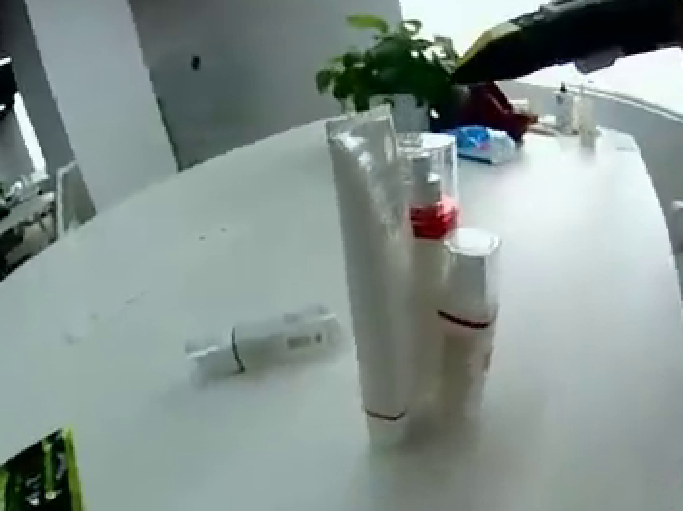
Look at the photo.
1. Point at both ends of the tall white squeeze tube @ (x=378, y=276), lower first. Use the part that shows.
(x=389, y=446) and (x=358, y=108)
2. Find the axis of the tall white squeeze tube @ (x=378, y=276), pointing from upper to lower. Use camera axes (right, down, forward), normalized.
x=0.12, y=0.90, z=0.42
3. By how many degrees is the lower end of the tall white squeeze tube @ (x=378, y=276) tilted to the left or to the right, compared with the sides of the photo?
5° to the right.
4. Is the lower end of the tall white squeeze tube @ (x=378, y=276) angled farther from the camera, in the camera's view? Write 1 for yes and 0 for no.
1
